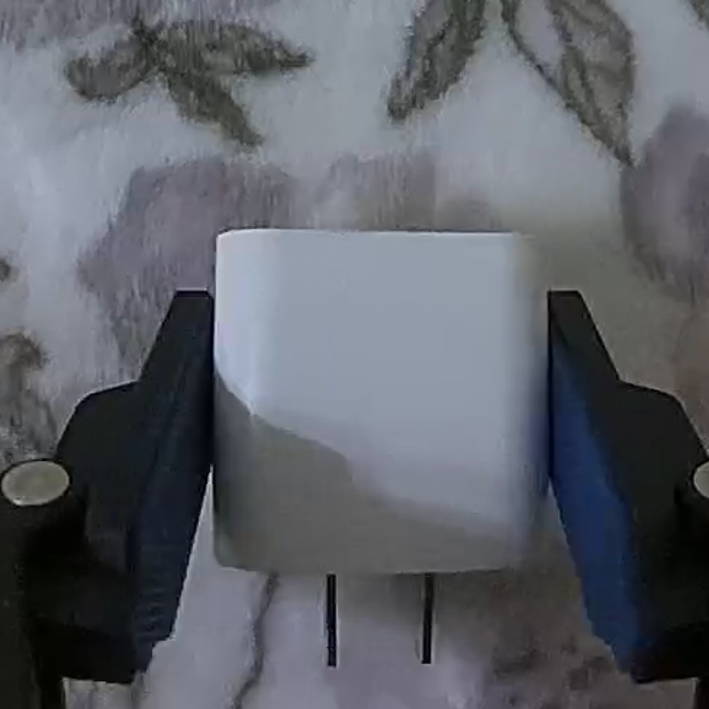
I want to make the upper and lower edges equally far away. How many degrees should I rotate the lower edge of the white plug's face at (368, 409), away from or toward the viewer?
turn it toward the viewer by 5°

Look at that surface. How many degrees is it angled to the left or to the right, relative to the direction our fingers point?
0°

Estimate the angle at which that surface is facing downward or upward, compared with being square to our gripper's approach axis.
upward by 31°

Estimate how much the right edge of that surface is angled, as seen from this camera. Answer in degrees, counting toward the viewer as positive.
-1

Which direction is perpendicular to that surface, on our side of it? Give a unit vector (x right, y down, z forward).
[0.00, 0.03, -1.00]

